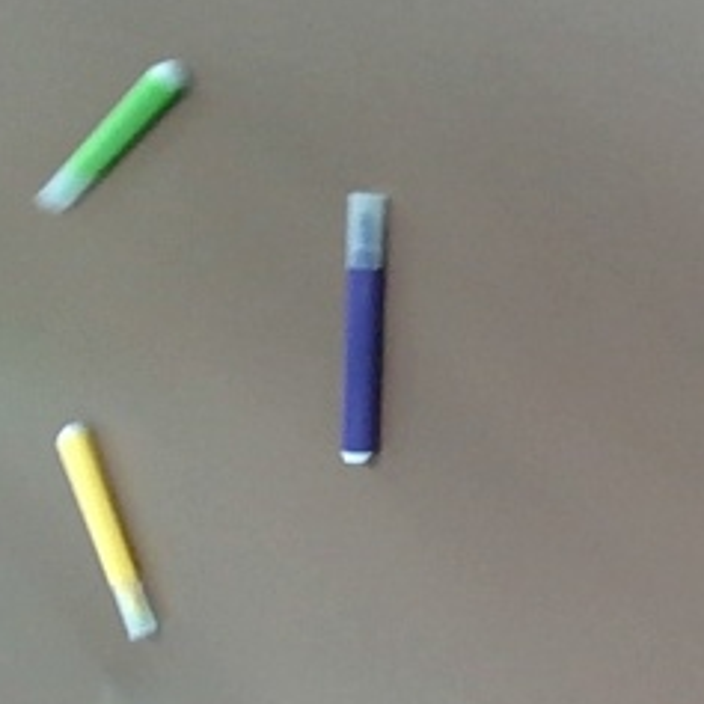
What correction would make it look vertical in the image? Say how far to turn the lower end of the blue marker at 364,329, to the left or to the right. Turn it right by 2°
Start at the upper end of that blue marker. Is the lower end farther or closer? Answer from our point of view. Farther
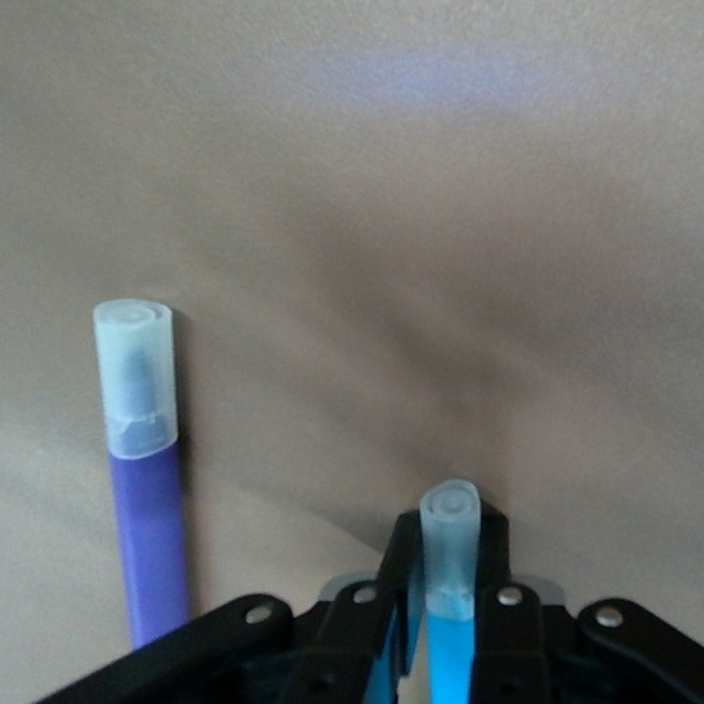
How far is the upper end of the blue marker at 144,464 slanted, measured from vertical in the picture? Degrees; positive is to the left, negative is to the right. 5
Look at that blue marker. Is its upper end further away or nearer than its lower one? Nearer
